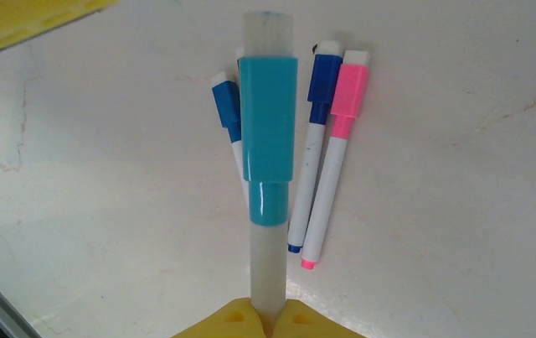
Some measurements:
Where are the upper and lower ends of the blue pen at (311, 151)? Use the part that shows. (331, 40) and (294, 252)
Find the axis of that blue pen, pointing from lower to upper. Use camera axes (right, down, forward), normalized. [0.14, -0.98, -0.16]
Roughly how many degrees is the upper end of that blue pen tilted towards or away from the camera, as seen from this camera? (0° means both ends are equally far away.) 6° towards.
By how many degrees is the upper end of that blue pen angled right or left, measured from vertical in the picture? 10° right.
